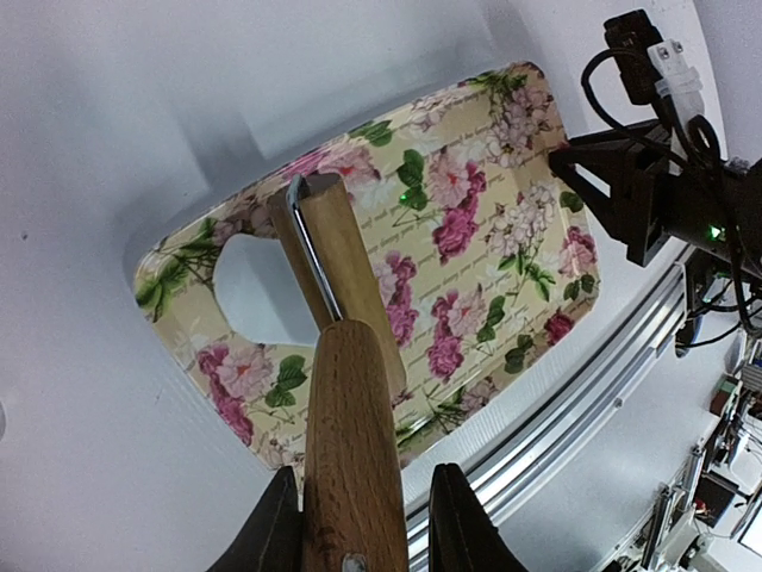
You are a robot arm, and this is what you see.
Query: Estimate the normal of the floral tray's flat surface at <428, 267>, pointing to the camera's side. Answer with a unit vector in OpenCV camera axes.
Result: (0.41, 0.22, -0.88)
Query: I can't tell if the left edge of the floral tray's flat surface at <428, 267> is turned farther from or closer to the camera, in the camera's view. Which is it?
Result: closer to the camera
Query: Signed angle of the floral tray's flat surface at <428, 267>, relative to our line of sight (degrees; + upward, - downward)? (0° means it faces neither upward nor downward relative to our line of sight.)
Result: -12
